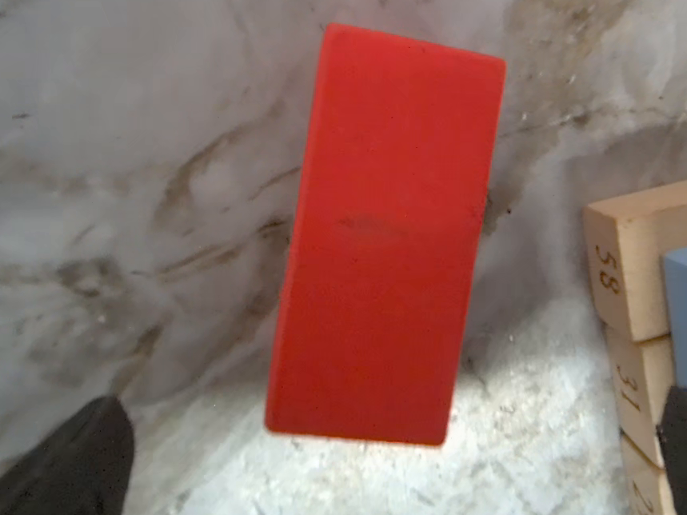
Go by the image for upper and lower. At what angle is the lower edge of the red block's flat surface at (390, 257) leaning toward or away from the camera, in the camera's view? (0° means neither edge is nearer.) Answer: Away by 16°
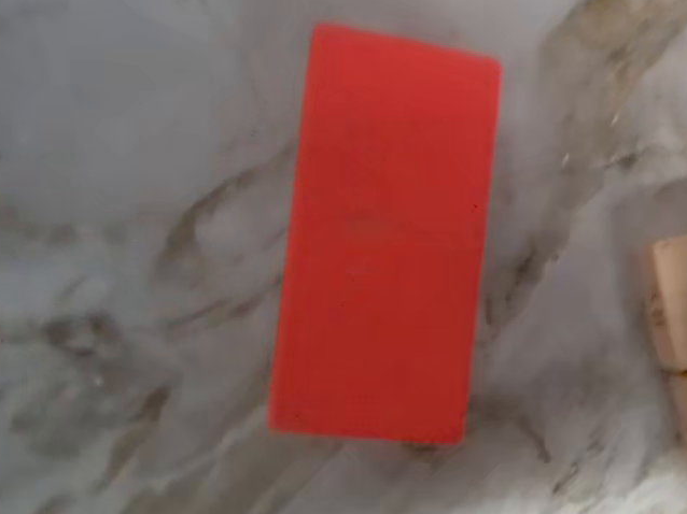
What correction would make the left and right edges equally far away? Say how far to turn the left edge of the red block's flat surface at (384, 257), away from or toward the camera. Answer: Turn it toward the camera by 4°
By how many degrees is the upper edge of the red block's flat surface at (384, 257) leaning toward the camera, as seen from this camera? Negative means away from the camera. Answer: -4
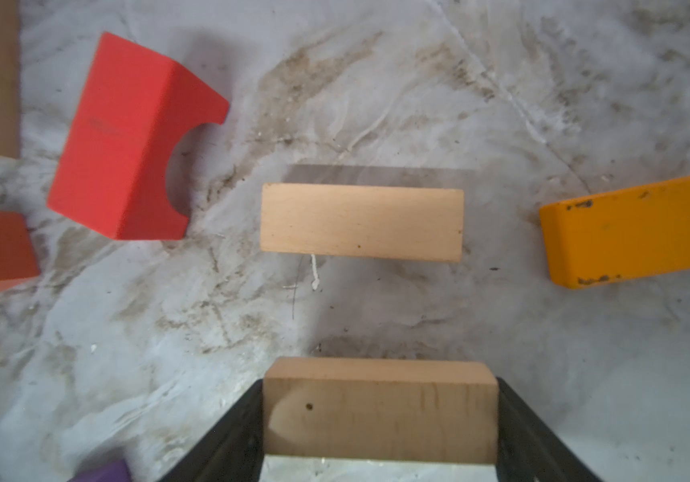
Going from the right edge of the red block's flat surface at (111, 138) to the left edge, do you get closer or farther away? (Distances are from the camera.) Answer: Farther away
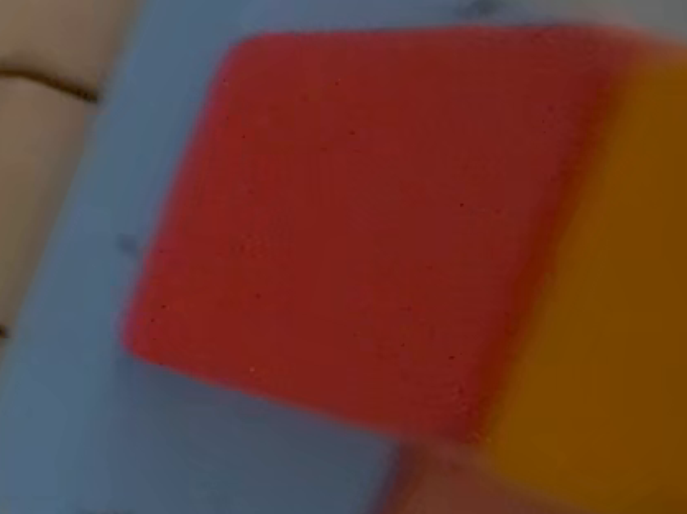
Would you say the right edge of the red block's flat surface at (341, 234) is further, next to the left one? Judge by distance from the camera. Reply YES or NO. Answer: NO
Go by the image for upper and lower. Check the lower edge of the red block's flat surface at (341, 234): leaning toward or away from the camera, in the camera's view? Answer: Toward
